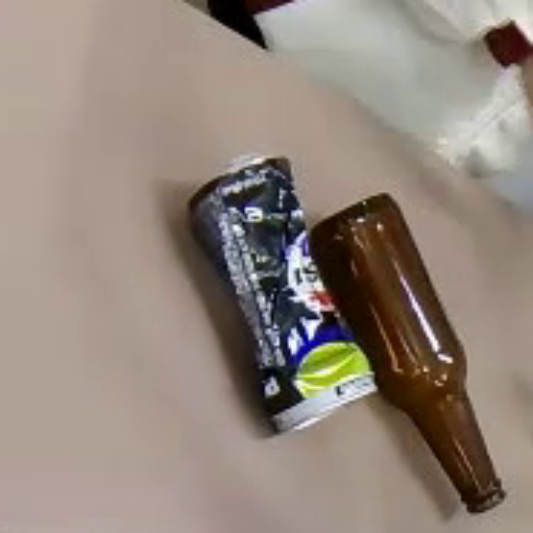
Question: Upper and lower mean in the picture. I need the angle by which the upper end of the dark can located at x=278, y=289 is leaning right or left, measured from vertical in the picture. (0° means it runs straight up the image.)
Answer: left by 22 degrees

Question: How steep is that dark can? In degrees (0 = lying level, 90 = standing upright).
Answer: 1 degree

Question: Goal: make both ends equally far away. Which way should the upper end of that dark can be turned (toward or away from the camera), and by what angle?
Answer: turn it toward the camera by 5 degrees

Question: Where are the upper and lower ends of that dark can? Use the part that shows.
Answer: x=228, y=165 and x=330, y=412

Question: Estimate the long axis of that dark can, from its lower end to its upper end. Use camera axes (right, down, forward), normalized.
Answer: [-0.39, -0.91, 0.12]

